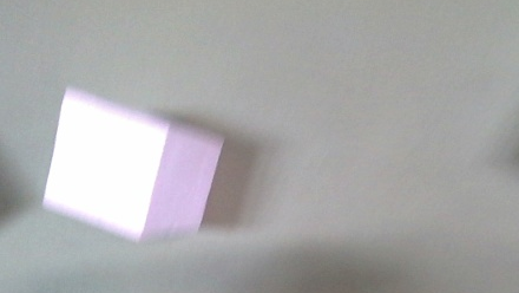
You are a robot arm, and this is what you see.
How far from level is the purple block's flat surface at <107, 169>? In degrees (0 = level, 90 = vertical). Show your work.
Normal (right, down, forward): [-0.25, 0.04, -0.97]
Up: [-0.38, -0.07, -0.92]
Result: 10°.

